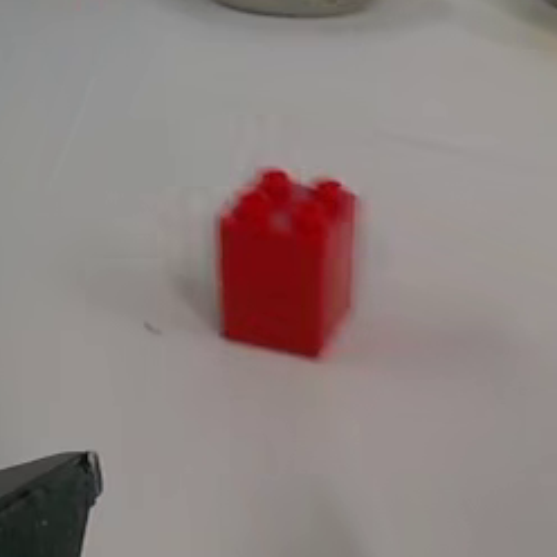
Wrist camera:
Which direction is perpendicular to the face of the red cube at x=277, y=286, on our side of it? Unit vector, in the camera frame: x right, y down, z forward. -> x=-0.32, y=0.52, z=-0.79
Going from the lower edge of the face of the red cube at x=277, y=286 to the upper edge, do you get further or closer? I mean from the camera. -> Closer
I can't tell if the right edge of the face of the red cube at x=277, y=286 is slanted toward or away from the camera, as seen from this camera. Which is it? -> Toward
